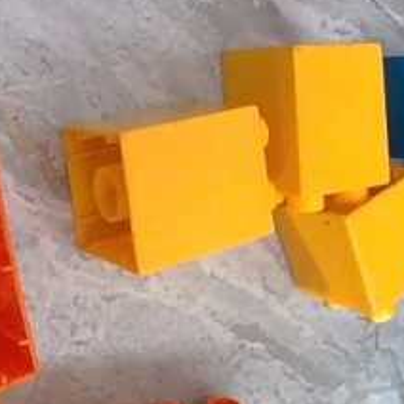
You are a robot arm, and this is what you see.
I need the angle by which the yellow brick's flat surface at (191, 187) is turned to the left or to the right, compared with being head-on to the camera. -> Right by 33°.
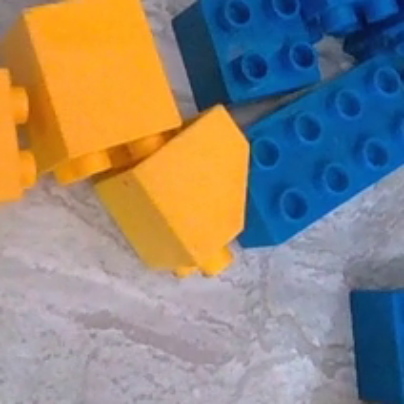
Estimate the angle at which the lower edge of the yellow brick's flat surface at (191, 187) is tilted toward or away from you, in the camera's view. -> Toward by 8°.
